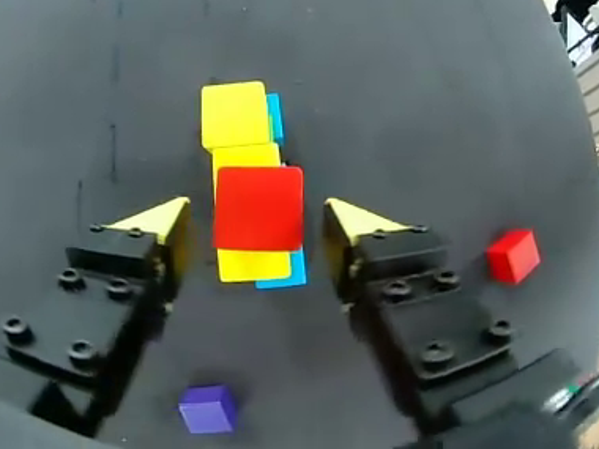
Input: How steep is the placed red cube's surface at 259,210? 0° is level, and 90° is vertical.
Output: 1 deg
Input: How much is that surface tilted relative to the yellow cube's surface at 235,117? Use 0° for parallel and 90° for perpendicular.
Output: 1 deg
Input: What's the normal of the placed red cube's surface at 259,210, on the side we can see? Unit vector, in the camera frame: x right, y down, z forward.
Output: [0.05, 0.01, -1.00]
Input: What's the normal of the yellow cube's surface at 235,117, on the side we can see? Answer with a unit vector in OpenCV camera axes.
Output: [0.05, 0.04, -1.00]
